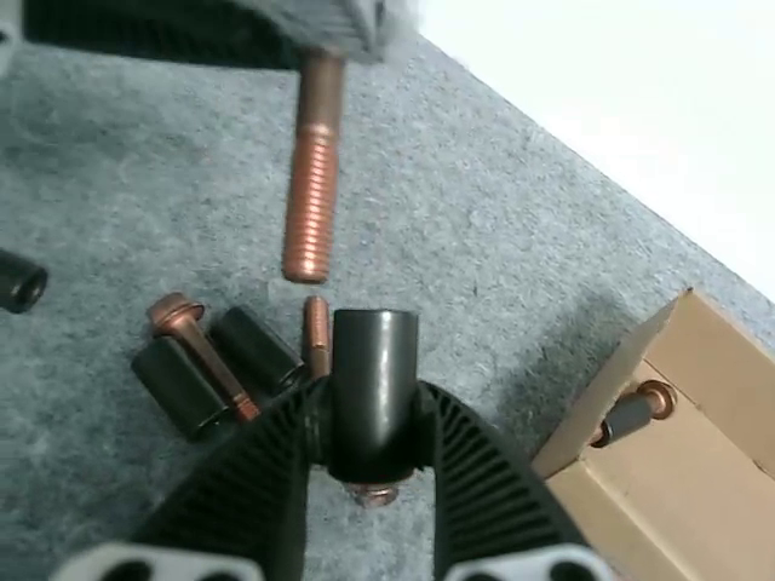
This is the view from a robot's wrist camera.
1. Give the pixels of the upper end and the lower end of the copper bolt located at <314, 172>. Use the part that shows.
<325, 51> and <304, 282>
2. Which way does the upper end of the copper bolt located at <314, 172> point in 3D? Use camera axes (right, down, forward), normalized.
x=0.08, y=-0.99, z=0.07
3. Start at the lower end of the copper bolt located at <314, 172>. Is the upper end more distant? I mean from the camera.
yes
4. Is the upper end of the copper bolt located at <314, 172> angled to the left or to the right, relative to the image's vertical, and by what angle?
5° to the right
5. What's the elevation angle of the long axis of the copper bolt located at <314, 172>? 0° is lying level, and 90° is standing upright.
35°
